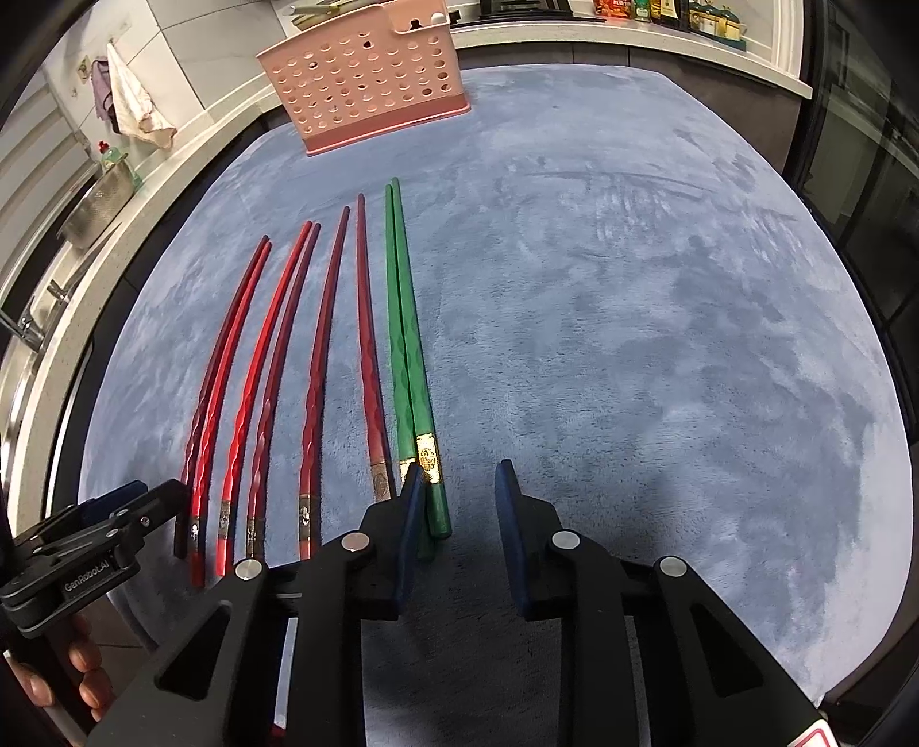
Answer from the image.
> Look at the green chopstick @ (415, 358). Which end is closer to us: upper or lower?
lower
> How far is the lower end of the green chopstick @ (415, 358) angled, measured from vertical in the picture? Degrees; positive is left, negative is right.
-8
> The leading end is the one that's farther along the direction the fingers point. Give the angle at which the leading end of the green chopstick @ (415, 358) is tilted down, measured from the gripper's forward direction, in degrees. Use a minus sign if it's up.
-47
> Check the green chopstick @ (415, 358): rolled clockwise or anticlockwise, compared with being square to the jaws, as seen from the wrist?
anticlockwise
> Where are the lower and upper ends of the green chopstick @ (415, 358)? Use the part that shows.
(443, 538) and (394, 177)
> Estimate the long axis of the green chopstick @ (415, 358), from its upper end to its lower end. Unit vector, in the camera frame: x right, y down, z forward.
x=0.18, y=0.85, z=-0.50
